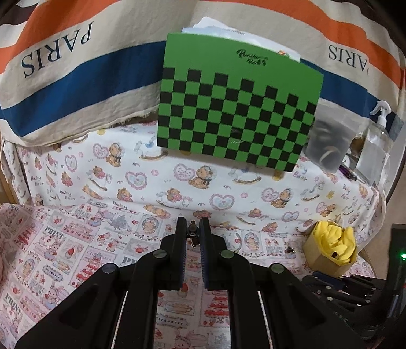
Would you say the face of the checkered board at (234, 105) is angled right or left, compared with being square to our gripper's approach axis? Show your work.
Normal (right, down, forward): [-0.06, 0.54, -0.84]
Fingers: [-0.08, -0.24, 0.97]
Result: Left

